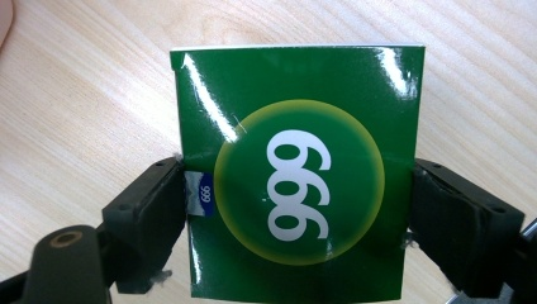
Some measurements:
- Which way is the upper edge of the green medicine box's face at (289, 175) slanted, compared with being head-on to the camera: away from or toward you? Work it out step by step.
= Normal (right, down, forward): x=-0.03, y=0.21, z=-0.98
Result: toward me
